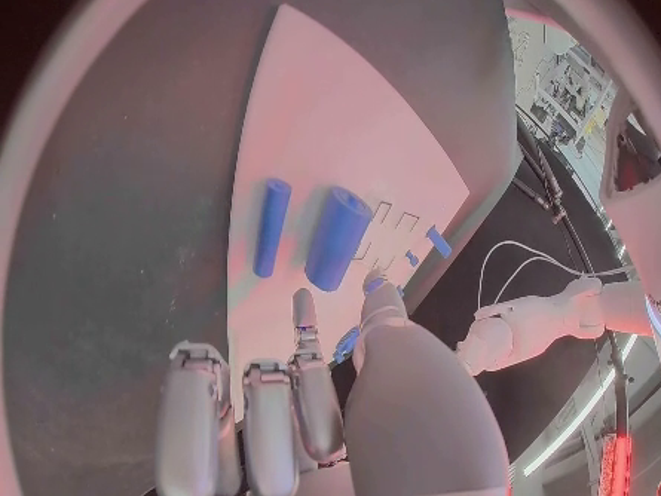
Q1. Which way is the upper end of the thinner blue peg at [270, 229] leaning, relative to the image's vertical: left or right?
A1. right

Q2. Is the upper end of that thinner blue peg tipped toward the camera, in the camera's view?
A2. yes

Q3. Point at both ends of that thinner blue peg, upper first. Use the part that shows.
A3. [281, 180] and [261, 277]

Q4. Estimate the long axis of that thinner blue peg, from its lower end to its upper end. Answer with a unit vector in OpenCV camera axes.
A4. (0.38, -0.79, -0.47)

